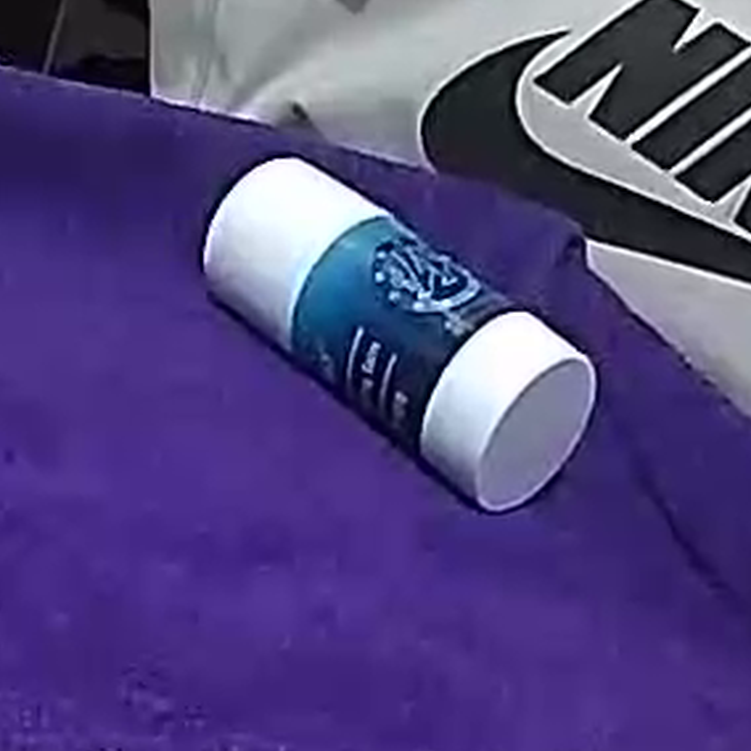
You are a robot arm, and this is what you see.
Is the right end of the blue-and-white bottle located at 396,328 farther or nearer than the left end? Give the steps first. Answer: Ends: right 567,463; left 218,203
Axis, left to right (right, down, forward): (0.72, 0.53, -0.45)
Result: Nearer
